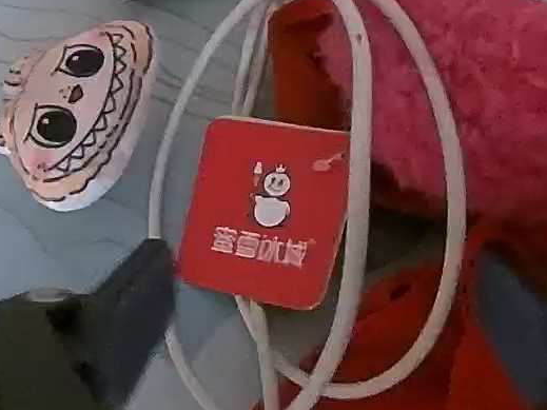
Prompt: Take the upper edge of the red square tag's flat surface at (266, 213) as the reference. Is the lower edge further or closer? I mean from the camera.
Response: Closer

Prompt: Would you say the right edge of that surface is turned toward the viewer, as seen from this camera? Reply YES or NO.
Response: YES

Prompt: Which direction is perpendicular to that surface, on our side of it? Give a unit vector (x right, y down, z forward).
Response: x=-0.46, y=-0.25, z=-0.85

